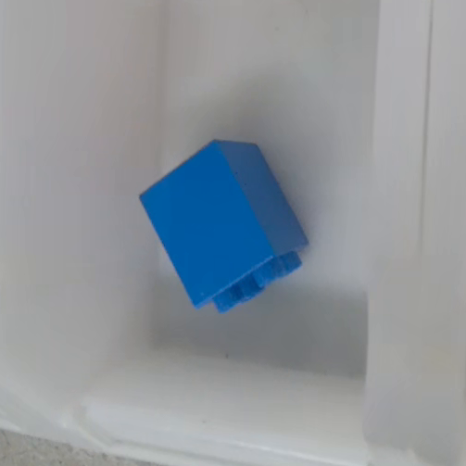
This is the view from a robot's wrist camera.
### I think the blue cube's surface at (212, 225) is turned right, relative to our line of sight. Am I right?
No.

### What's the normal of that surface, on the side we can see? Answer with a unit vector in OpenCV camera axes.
(-0.45, 0.07, -0.89)

